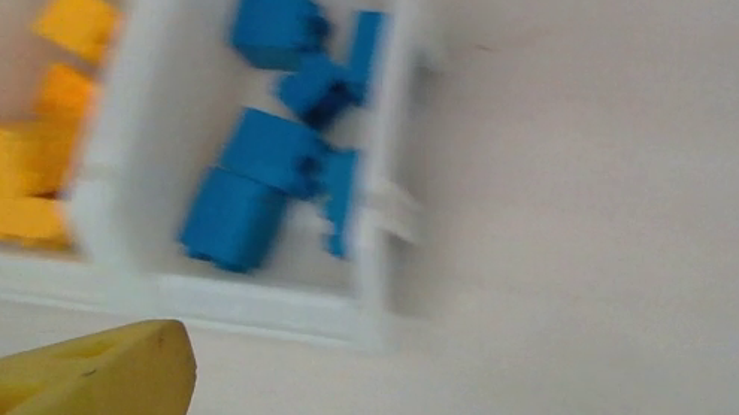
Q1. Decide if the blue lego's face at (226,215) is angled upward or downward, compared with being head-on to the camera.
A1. Up.

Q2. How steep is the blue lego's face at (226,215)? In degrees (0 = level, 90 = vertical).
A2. 2°.

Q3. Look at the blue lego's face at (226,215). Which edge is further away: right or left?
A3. Left.

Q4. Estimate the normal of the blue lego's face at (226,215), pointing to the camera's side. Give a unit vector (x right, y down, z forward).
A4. x=-0.27, y=-0.18, z=-0.95

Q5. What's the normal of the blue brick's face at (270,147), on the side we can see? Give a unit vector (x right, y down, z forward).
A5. x=-0.28, y=-0.18, z=-0.94

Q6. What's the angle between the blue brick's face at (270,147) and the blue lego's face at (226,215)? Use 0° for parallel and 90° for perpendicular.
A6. 1°.

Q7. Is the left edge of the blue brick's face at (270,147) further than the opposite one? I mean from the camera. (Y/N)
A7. Y

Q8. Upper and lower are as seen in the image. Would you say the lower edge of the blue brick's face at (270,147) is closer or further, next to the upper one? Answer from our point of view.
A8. Closer.

